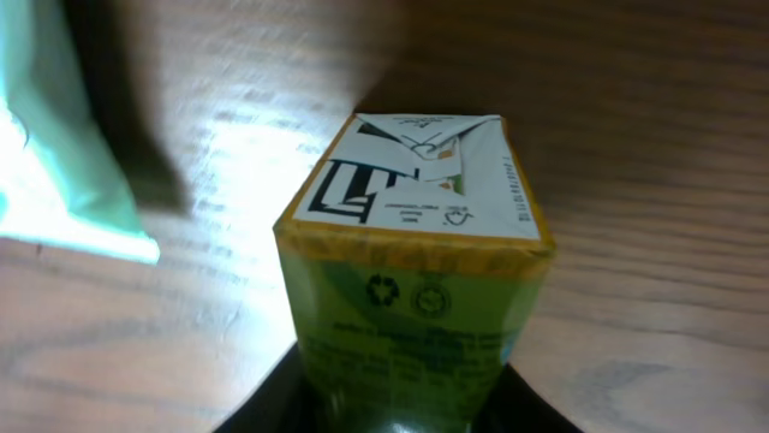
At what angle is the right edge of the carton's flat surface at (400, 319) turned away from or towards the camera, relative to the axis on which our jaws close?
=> Towards by 7°
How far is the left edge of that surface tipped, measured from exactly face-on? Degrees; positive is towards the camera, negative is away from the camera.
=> -7
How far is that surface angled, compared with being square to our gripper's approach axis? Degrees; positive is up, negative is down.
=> -2
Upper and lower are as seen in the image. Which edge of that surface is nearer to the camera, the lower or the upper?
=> Upper
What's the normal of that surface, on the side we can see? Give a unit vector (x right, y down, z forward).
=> (-0.13, 0.45, -0.88)
